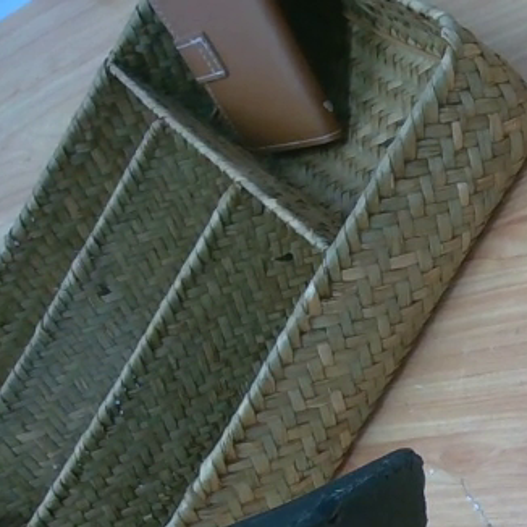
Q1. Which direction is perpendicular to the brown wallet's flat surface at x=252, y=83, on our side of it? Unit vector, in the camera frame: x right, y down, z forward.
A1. x=-0.64, y=0.51, z=-0.58

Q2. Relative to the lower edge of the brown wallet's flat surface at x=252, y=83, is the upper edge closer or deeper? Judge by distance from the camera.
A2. Closer

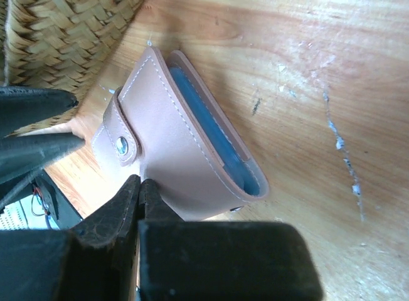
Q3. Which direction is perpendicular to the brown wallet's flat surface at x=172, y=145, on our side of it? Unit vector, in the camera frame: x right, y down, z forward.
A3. x=-0.62, y=0.27, z=-0.74

